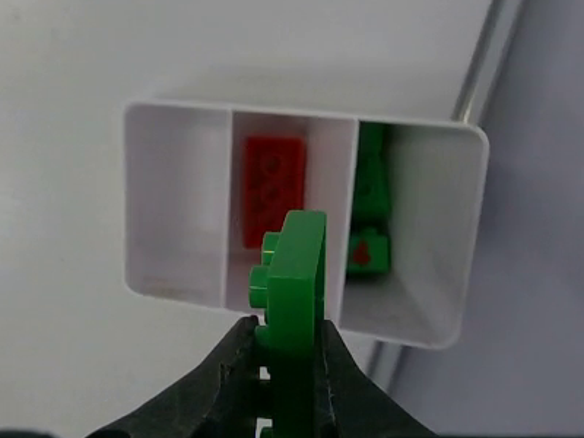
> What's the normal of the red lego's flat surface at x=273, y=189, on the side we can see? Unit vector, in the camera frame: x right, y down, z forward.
x=0.03, y=0.21, z=-0.98
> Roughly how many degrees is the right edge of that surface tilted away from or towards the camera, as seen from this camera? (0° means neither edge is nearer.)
0 degrees
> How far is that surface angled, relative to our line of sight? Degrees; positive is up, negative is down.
-9
